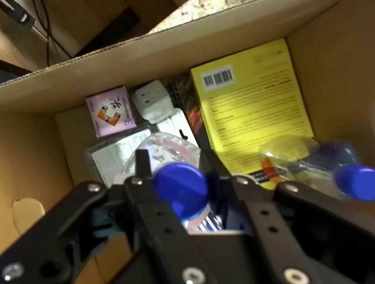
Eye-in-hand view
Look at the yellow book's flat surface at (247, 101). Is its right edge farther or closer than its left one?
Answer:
Farther
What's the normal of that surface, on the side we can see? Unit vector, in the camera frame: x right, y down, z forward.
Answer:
x=0.13, y=0.06, z=-0.99
